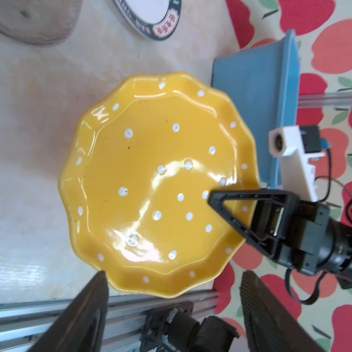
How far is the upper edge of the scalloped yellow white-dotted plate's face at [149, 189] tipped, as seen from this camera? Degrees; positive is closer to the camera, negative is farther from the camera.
10
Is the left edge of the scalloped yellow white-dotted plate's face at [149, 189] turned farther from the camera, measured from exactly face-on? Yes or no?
No
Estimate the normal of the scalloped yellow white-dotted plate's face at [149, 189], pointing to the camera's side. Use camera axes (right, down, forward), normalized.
x=0.34, y=0.11, z=-0.93
